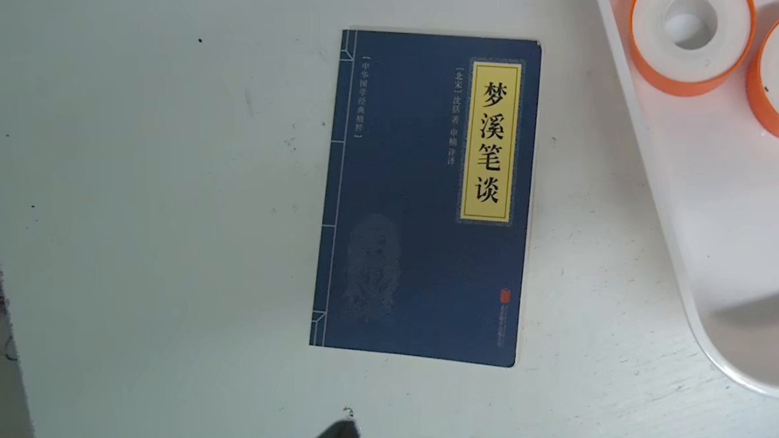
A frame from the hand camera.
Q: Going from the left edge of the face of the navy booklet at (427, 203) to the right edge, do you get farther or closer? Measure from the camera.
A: Closer.
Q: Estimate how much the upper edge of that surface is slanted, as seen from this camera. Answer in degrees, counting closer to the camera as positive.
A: -4
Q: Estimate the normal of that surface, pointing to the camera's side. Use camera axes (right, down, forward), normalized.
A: x=-0.48, y=-0.03, z=-0.88
